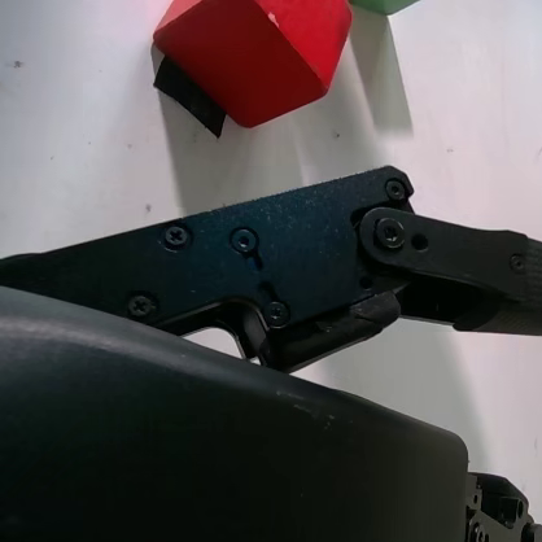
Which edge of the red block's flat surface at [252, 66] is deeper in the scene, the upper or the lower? Lower
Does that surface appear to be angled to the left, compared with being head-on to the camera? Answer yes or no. Yes
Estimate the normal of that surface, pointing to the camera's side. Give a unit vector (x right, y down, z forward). [-0.22, 0.86, -0.46]
